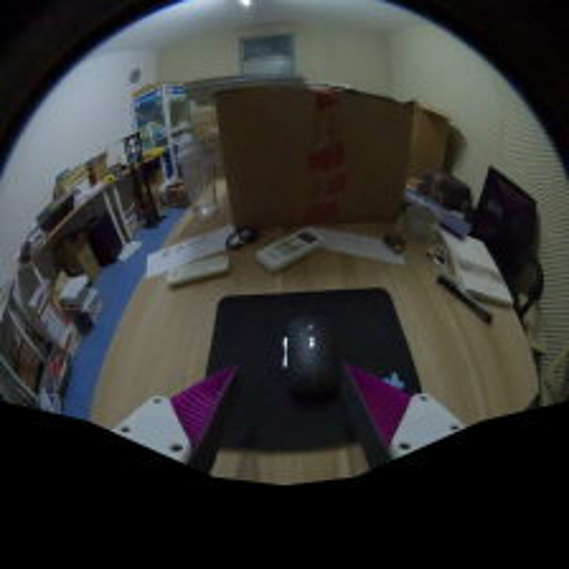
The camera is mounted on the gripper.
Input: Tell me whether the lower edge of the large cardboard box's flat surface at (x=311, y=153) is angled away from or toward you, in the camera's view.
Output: away
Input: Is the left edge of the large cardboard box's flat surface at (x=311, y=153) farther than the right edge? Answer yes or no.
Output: no
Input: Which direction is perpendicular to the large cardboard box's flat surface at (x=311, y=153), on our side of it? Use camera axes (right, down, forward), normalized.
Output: x=0.13, y=0.70, z=-0.70
